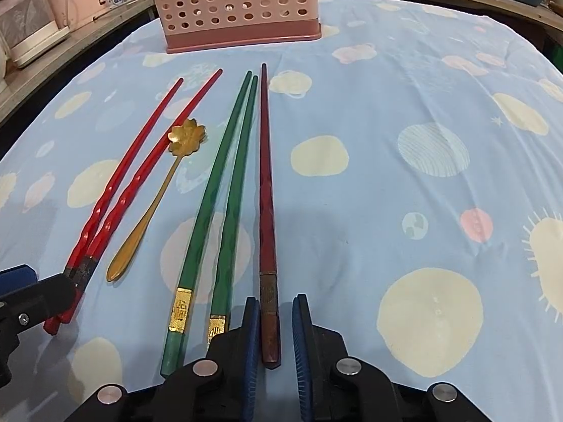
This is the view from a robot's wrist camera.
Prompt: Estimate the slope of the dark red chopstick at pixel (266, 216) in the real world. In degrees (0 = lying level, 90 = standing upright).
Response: 1°

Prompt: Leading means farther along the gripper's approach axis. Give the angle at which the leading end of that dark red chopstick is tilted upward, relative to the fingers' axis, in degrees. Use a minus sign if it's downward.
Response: 39

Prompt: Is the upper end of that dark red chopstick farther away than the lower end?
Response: yes

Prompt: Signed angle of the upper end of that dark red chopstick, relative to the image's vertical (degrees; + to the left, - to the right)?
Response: 1

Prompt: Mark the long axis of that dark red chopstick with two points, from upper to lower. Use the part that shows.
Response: (264, 63) and (271, 368)

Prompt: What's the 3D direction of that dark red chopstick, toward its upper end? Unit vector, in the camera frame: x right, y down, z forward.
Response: [-0.05, -0.77, 0.64]

